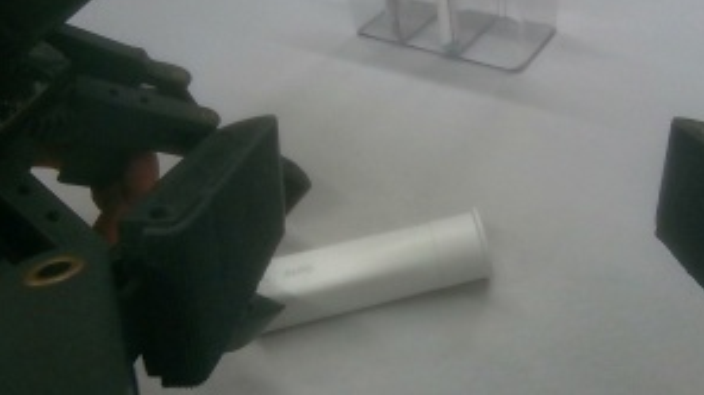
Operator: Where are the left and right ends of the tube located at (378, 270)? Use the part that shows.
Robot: (260, 296) and (489, 245)
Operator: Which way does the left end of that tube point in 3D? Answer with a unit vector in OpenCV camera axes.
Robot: [-0.97, 0.20, 0.14]
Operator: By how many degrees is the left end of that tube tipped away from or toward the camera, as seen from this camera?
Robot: away from the camera by 7 degrees
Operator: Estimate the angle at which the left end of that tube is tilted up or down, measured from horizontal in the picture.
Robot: down by 13 degrees
